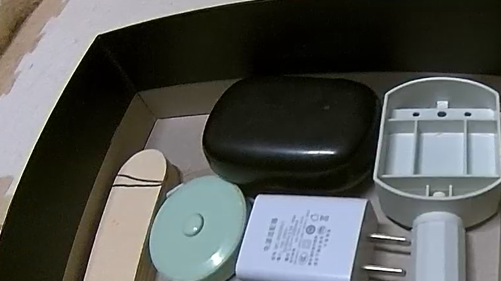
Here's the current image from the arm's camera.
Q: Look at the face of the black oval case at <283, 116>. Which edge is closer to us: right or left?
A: right
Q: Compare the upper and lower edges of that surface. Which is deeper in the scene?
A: upper
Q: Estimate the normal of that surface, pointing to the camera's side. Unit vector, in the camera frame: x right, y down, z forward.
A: x=-0.37, y=-0.56, z=-0.74
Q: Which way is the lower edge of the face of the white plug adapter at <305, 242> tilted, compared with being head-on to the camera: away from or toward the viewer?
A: toward
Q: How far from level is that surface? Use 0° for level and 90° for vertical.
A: 2°
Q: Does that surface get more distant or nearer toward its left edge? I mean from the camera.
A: more distant
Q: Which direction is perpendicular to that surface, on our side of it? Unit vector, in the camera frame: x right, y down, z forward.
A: x=-0.41, y=-0.56, z=-0.72
